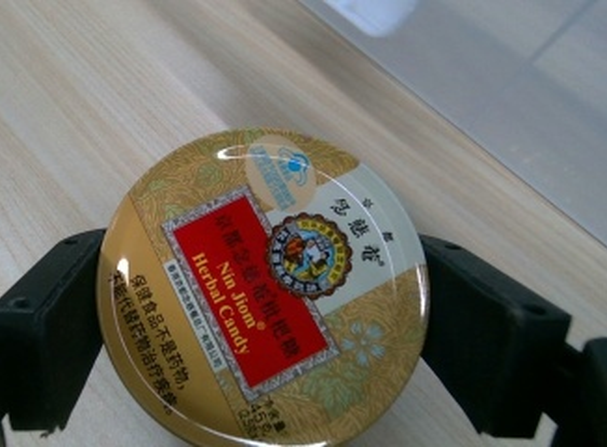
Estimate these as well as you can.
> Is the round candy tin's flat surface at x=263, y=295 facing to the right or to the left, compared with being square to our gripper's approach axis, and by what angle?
3 deg to the left
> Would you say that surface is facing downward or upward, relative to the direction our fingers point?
upward
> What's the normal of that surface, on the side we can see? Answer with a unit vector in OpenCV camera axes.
x=0.18, y=-0.21, z=-0.96
